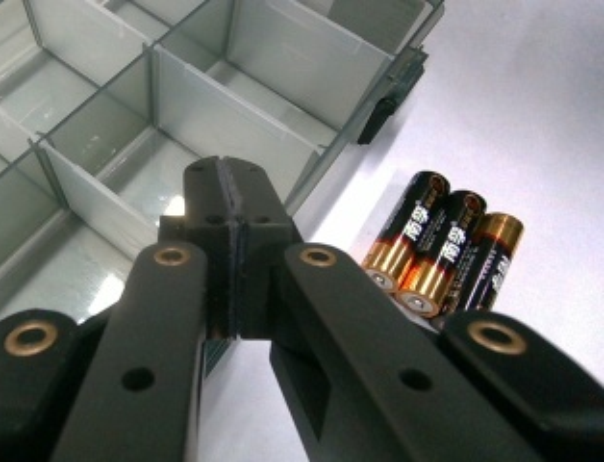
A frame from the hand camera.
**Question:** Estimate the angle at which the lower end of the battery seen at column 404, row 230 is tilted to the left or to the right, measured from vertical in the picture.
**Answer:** 29° left.

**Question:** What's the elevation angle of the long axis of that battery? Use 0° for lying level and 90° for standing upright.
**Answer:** 3°.

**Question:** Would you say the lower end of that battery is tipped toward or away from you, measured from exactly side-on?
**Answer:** Toward.

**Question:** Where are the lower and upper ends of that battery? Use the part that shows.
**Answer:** column 374, row 284 and column 437, row 173

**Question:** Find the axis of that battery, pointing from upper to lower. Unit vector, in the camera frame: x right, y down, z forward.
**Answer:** (-0.49, 0.74, -0.46)

